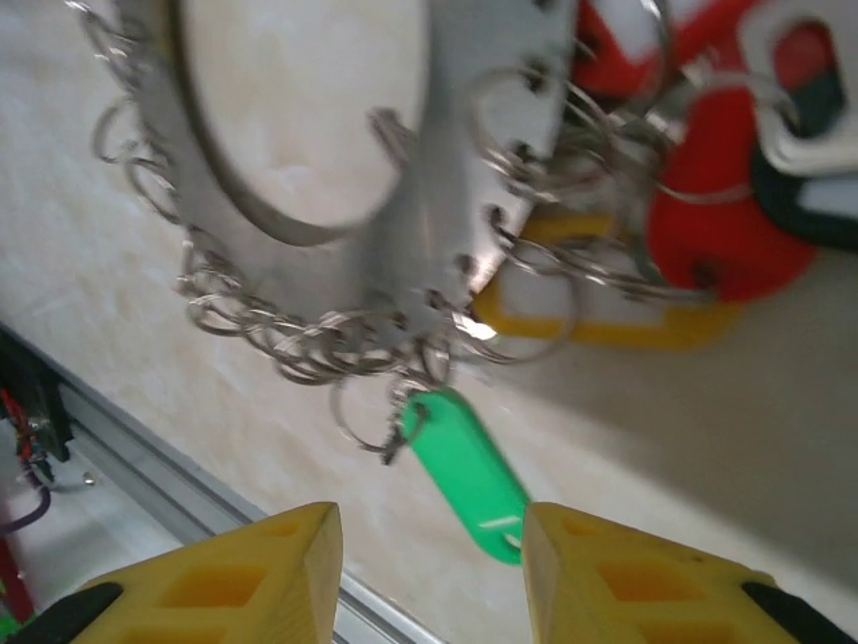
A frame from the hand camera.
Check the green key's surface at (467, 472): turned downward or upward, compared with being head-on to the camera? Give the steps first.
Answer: Normal (right, down, forward): [-0.55, 0.33, -0.76]
Result: Down.
